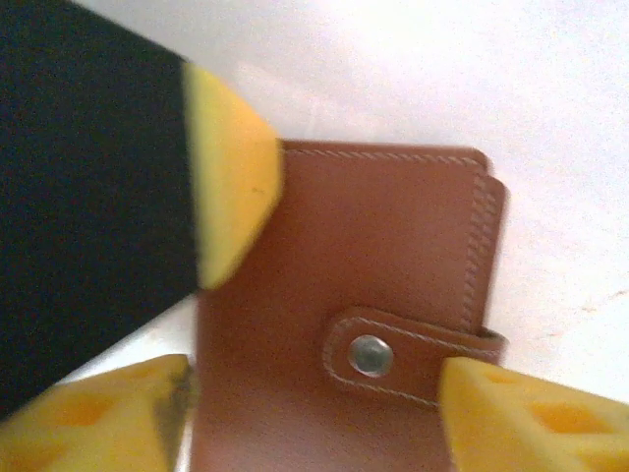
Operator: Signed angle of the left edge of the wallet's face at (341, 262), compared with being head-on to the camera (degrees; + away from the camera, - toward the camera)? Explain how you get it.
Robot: Normal (right, down, forward): [-0.11, 0.07, -0.99]
Result: 2
